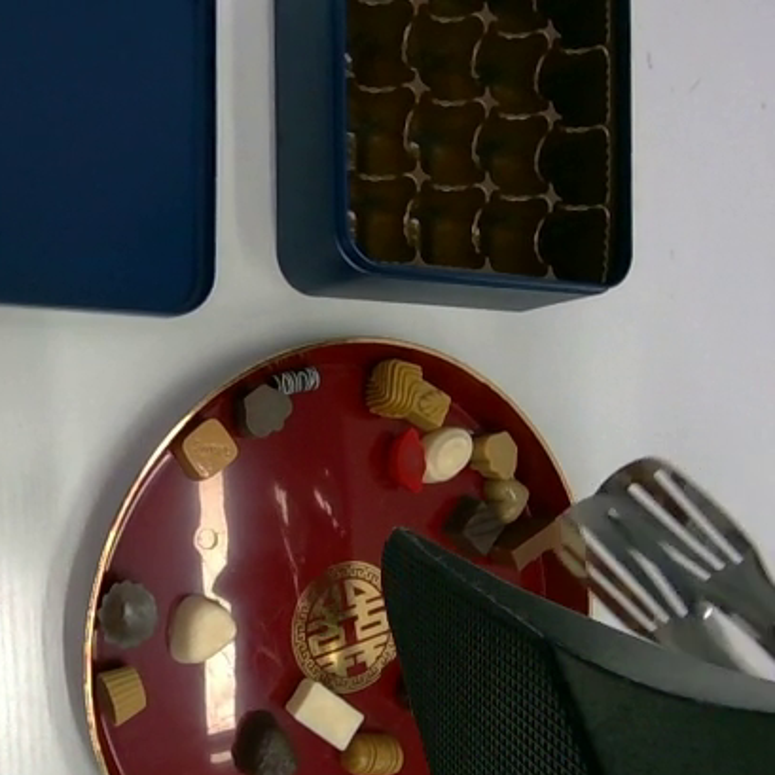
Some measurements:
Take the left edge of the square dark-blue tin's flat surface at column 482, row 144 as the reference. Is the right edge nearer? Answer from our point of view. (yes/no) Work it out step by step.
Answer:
Normal (right, down, forward): (0.61, -0.04, -0.79)
Result: No.
